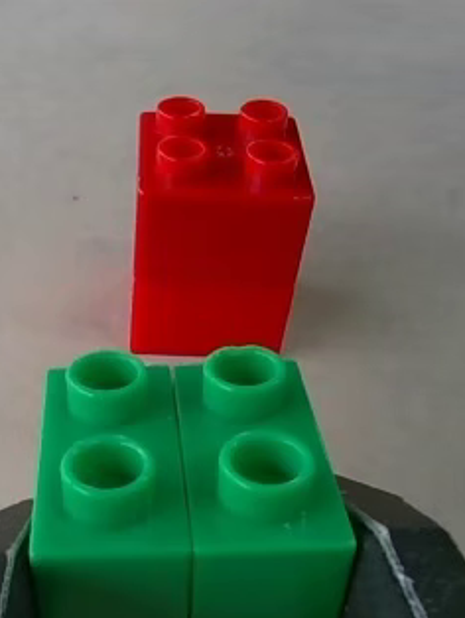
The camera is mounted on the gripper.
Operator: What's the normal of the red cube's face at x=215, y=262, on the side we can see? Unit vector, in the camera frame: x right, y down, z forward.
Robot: (0.03, 0.52, -0.86)
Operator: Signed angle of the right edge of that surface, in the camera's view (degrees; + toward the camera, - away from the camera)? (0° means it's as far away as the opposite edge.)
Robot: -1
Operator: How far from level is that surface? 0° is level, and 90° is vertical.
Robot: 83°.
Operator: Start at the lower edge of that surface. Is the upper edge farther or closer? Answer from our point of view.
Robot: Closer.
